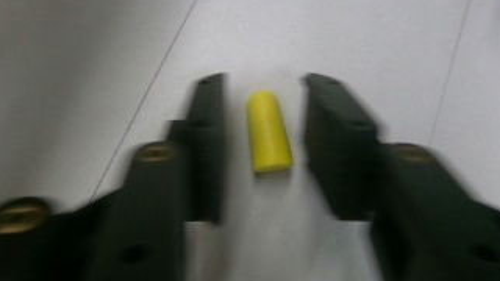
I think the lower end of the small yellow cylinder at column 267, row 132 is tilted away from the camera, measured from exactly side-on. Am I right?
no
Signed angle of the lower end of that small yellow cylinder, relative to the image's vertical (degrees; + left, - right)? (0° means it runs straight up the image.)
-11
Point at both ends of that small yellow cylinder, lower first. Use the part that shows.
column 274, row 172 and column 259, row 91
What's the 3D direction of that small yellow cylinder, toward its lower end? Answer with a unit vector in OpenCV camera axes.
(0.15, 0.92, -0.35)
